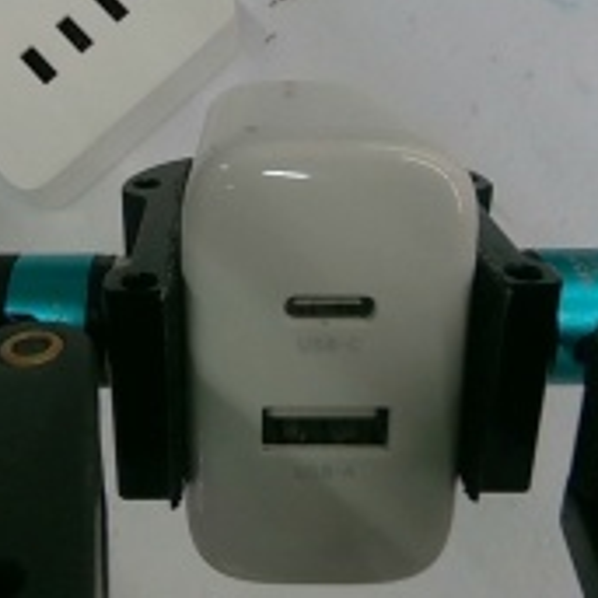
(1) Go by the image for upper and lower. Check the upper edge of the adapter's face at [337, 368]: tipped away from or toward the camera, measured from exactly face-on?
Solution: Toward the camera.
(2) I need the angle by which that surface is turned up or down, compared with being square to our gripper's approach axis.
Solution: 4 degrees up.
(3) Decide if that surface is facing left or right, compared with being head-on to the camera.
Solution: Right.
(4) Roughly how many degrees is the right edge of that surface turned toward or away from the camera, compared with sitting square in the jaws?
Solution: 1 degree toward the camera.
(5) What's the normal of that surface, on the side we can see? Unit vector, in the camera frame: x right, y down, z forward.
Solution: x=0.08, y=0.39, z=-0.92
